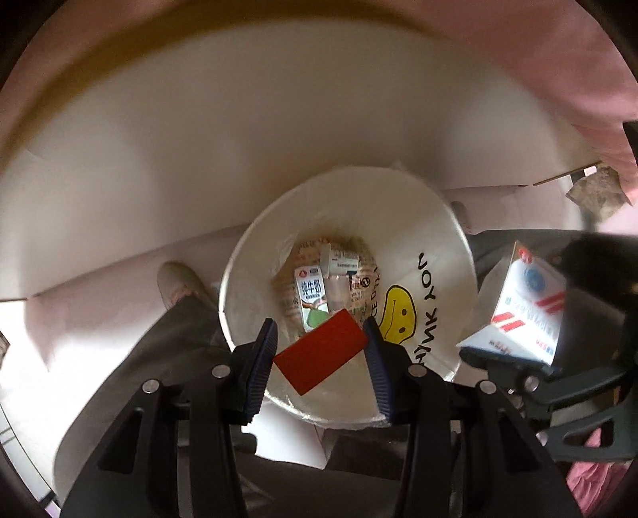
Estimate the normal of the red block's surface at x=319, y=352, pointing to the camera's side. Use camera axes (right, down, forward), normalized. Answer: x=0.10, y=-0.43, z=-0.90
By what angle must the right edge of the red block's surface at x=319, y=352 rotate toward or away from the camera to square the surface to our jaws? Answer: Turn it toward the camera by 5 deg
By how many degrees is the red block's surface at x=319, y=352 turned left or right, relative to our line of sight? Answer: Right by 6 deg
